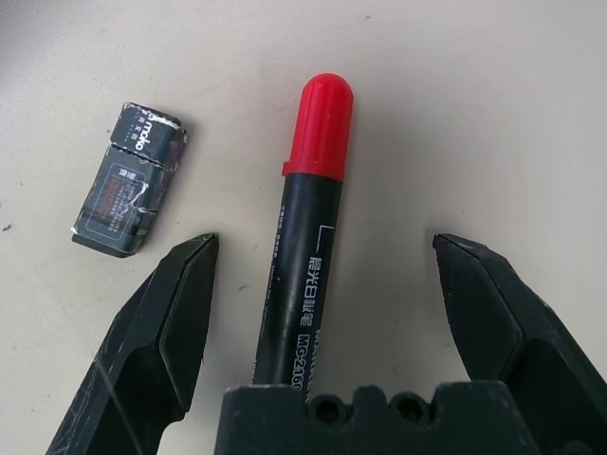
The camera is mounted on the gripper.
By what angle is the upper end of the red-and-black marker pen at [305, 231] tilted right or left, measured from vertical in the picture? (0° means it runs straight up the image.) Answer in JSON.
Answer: {"direction": "right", "degrees": 9}
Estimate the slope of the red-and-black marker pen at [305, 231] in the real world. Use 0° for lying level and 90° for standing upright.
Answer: 4 deg
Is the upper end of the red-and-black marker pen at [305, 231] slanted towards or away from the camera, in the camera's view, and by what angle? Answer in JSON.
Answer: {"direction": "away", "degrees": 5}
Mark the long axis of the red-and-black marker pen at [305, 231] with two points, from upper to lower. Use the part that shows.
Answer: [329, 74] and [281, 390]
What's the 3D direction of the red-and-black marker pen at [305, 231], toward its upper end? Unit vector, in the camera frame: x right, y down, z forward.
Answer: x=0.15, y=-0.99, z=0.08
